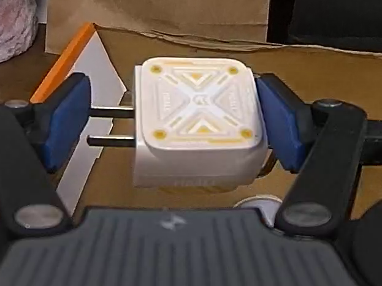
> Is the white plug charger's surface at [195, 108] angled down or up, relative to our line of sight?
up
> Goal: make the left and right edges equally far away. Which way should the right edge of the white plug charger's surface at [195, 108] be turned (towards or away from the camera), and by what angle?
turn it towards the camera by 2°
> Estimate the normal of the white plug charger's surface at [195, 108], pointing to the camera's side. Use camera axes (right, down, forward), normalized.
(0.02, -0.58, -0.82)
